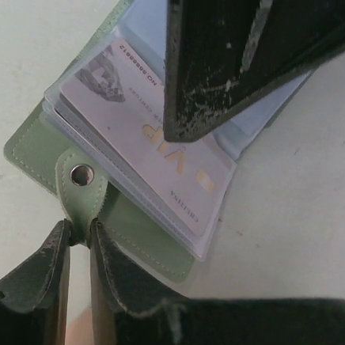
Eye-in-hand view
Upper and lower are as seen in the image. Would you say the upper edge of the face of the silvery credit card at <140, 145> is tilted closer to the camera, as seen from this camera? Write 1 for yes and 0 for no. 0
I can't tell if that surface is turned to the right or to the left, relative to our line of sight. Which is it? right
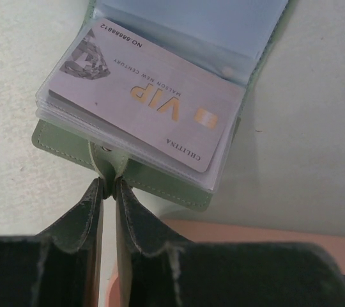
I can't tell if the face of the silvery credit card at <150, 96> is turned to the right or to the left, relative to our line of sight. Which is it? right
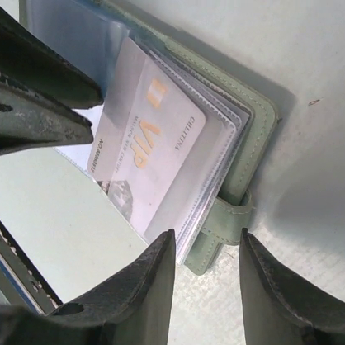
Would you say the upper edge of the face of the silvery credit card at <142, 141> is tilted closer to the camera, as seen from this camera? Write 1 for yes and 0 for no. 1
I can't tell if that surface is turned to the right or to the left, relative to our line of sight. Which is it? left
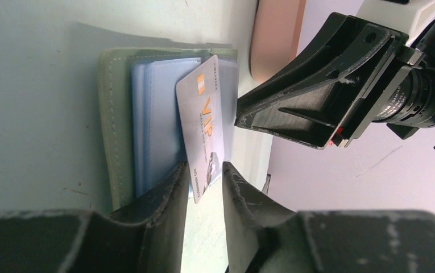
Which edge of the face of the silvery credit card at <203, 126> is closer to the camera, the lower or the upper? upper
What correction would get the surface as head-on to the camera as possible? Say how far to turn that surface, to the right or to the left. turn it 66° left
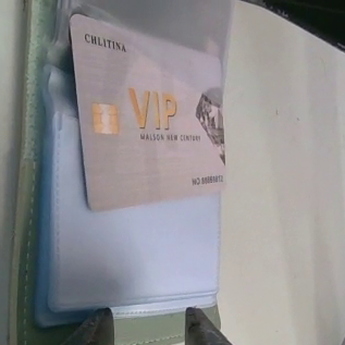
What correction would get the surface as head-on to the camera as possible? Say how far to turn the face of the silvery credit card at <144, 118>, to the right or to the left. turn it 53° left
